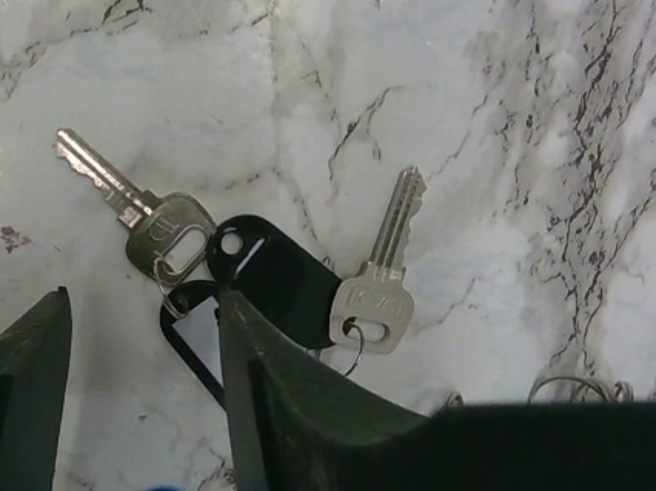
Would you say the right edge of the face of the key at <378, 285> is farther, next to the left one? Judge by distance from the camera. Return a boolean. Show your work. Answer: Normal (right, down, forward): (0.37, 0.16, -0.91)
Result: true
